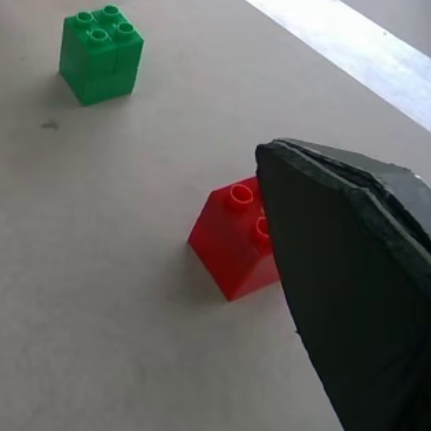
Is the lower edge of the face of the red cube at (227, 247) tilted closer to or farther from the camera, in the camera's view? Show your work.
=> Normal (right, down, forward): [-0.77, 0.32, -0.56]
Result: Farther from the camera
